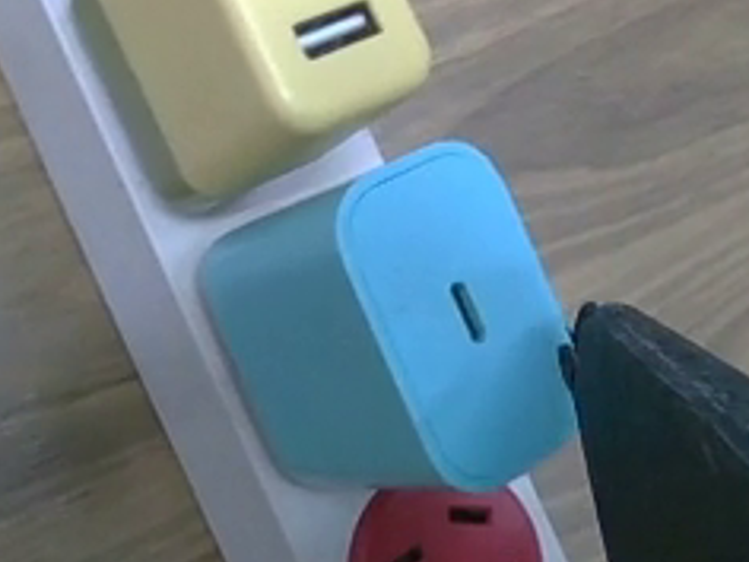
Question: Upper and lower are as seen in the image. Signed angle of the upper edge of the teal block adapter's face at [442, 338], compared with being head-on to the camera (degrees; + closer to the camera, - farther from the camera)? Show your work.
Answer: Normal (right, down, forward): x=0.48, y=-0.13, z=-0.87
Result: -6

